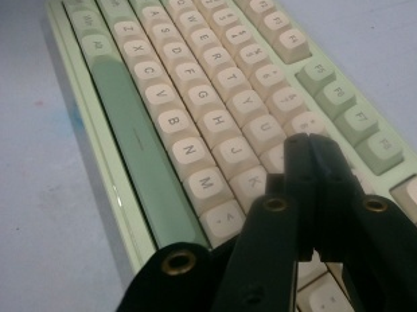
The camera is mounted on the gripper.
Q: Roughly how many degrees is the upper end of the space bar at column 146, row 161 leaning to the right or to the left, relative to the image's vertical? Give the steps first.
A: Ends: upper column 104, row 58; lower column 186, row 255
Result: 23 degrees left
